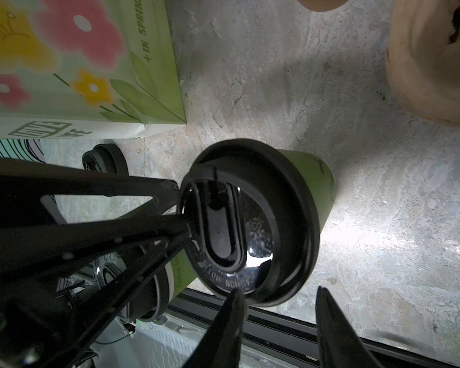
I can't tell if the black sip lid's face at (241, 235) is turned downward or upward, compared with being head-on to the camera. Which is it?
Downward.
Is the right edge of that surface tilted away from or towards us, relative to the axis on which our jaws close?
Towards us.
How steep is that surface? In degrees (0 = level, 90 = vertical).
3°.
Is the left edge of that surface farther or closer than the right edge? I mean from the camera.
Farther.
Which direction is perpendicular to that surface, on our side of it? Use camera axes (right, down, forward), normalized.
[-0.62, 0.22, -0.76]
